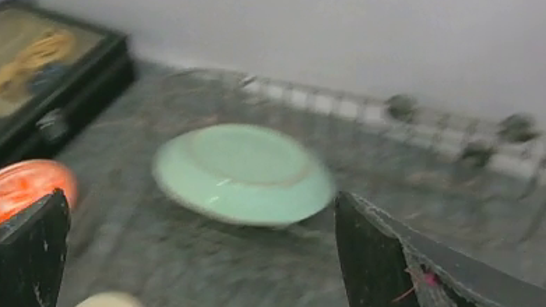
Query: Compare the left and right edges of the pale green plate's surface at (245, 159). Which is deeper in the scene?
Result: Right.
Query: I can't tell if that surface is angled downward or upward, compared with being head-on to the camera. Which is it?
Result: Up.
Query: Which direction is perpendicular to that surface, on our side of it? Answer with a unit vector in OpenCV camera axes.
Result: x=0.12, y=-0.82, z=-0.56
